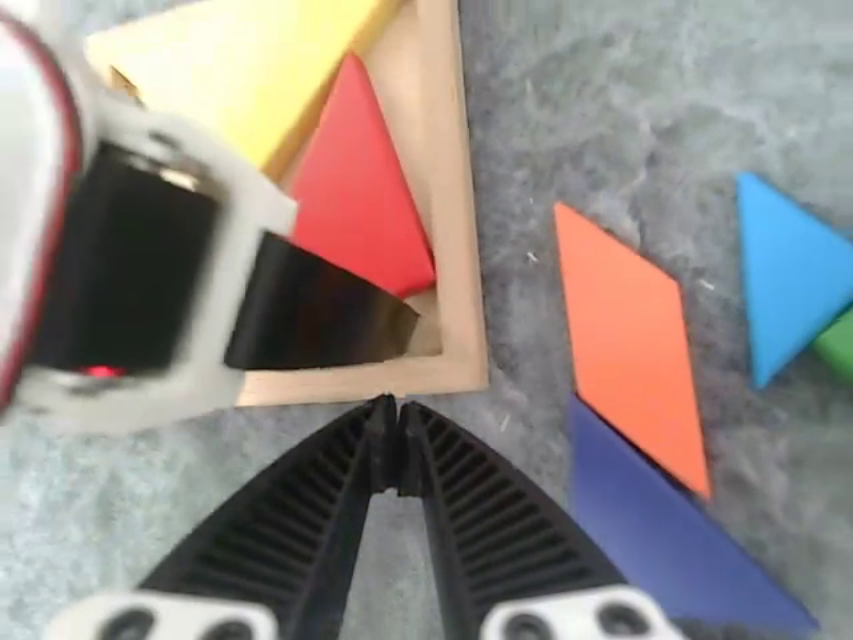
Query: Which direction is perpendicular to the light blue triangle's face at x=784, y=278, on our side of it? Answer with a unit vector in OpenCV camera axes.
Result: (-0.41, -0.05, -0.91)
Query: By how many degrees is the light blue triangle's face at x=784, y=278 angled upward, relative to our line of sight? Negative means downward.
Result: 6
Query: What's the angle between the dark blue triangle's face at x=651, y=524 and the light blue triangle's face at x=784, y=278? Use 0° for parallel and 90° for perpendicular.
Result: 3°
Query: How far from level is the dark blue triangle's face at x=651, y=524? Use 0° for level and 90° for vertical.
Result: 2°
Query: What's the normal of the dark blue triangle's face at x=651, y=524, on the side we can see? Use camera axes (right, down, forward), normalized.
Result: (-0.36, -0.05, -0.93)
